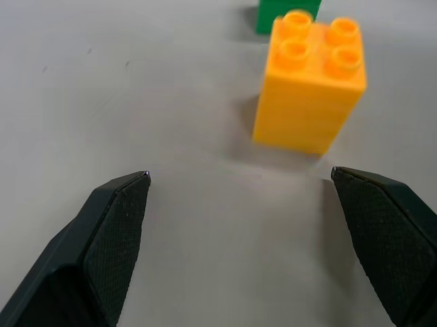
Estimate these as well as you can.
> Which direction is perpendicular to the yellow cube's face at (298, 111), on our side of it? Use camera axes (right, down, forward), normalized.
x=-0.20, y=0.82, z=-0.54
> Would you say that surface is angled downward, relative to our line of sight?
Yes
